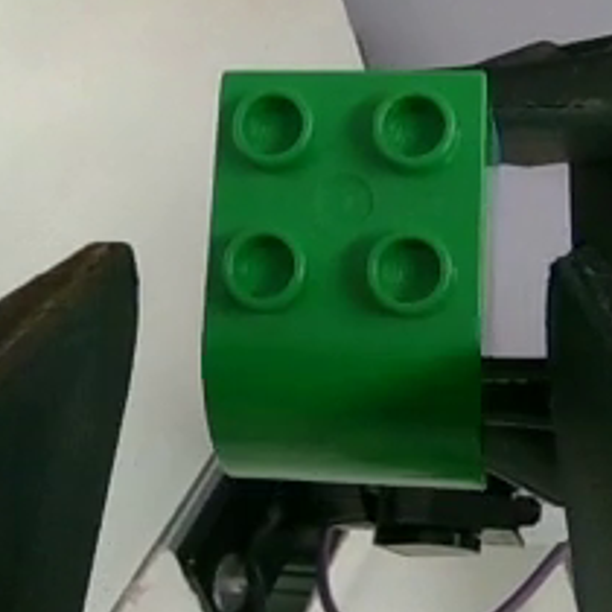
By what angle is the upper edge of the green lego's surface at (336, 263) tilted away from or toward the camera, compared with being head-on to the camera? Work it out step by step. Normal (right, down, forward): (-0.16, -0.10, -0.98)
Result: 8 deg away from the camera.
